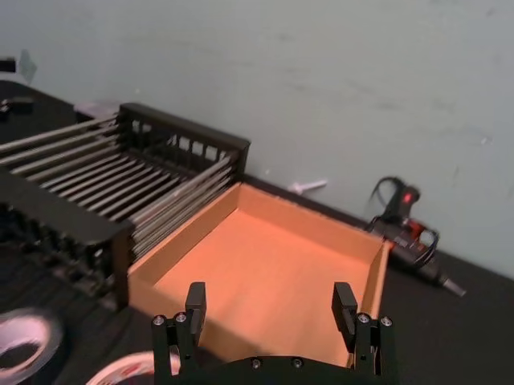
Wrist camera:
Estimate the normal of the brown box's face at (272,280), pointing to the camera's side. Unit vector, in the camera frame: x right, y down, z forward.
[0.17, -0.85, -0.49]

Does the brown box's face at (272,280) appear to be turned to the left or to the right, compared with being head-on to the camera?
to the right

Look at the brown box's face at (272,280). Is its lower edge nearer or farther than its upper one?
nearer

